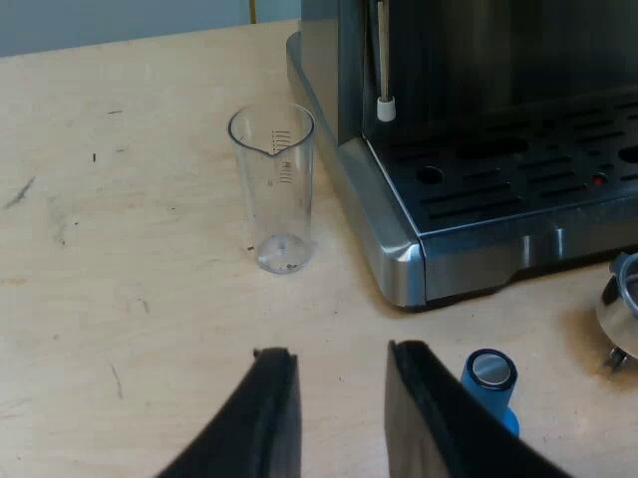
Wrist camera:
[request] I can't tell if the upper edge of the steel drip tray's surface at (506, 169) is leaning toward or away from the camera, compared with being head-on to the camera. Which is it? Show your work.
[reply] Normal (right, down, forward): (-0.02, -0.71, -0.71)
Result: Away.
